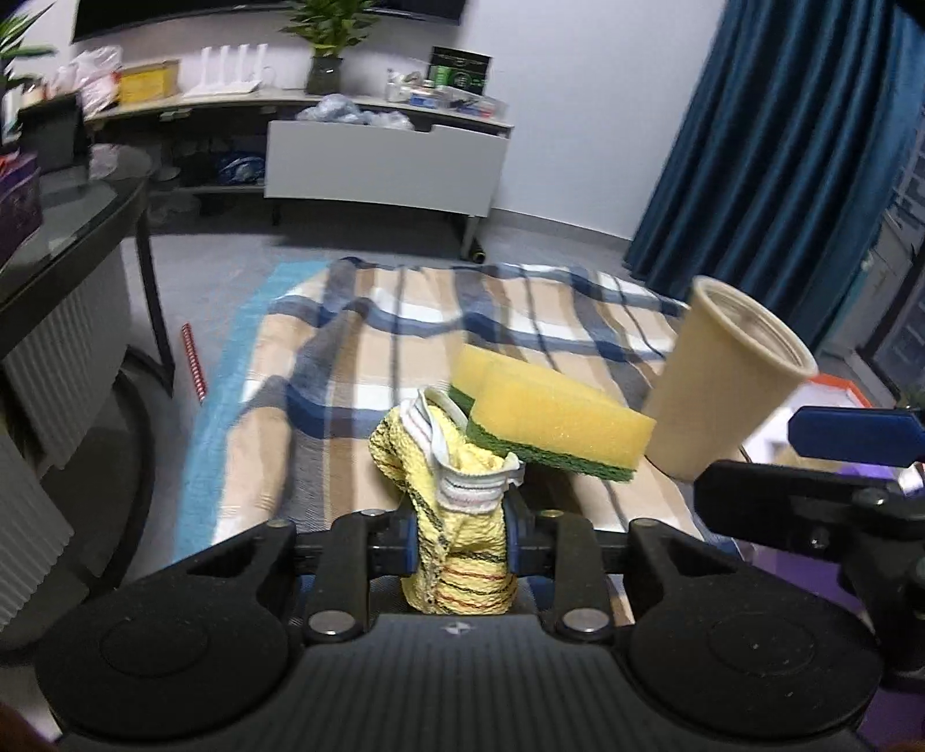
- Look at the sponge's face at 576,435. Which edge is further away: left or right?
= Right
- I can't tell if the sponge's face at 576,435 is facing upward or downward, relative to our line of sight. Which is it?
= Down
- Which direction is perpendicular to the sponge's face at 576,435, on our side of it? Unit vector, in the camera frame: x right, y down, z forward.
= x=0.32, y=0.23, z=-0.92
